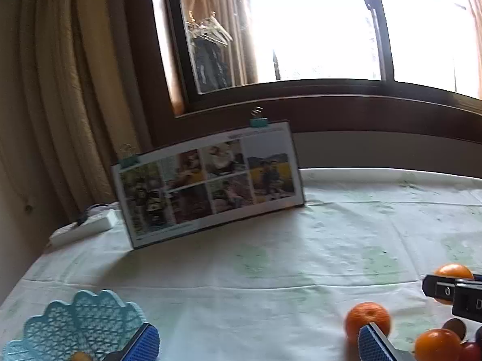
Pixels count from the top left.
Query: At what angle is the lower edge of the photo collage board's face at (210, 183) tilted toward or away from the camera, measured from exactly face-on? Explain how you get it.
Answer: Normal (right, down, forward): x=0.11, y=-0.01, z=-0.99
Result: 0 deg
